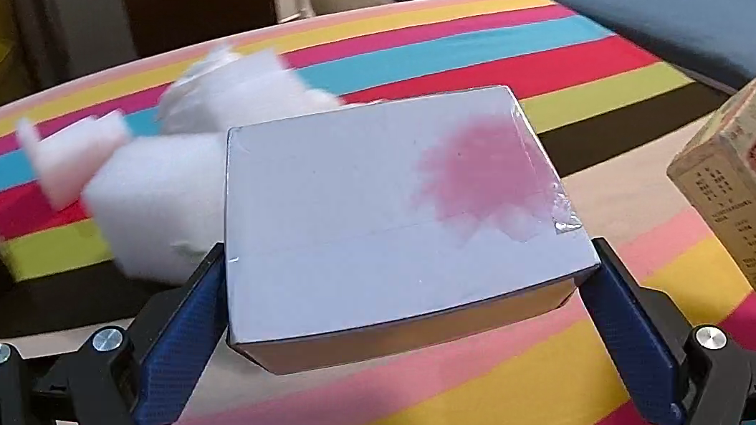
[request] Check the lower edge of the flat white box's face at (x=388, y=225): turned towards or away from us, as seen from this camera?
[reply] towards
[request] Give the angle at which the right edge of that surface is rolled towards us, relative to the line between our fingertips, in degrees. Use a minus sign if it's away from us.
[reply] -1
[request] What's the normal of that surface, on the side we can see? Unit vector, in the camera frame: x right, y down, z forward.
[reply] [-0.03, -0.52, -0.85]
